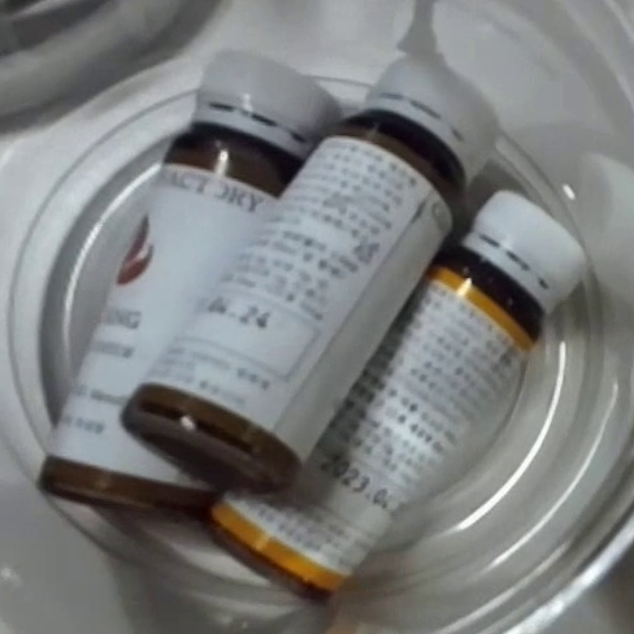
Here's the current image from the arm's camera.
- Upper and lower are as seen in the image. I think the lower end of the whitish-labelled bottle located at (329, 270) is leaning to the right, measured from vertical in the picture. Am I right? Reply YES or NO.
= NO
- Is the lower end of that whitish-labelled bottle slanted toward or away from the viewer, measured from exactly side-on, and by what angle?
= Toward by 25°.
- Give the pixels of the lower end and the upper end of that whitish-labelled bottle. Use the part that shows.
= (194, 475) and (457, 74)
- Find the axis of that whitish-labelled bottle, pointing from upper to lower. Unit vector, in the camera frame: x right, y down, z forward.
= x=-0.47, y=0.80, z=-0.37
